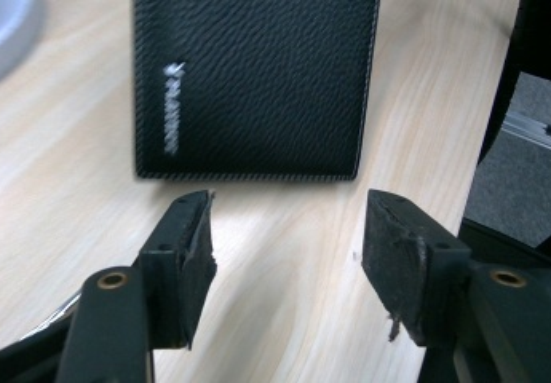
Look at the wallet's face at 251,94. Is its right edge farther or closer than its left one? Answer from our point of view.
farther

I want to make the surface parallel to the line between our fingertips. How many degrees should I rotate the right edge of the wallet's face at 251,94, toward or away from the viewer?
turn it toward the viewer by 13°

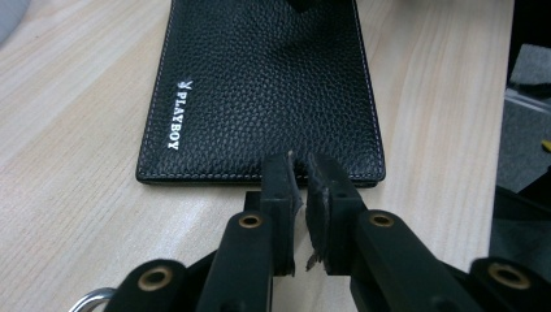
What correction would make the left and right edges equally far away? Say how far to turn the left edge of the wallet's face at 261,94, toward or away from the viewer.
turn it away from the viewer by 2°

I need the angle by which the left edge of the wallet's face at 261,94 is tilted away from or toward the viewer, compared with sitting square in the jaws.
toward by 4°

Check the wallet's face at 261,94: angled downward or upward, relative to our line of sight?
up

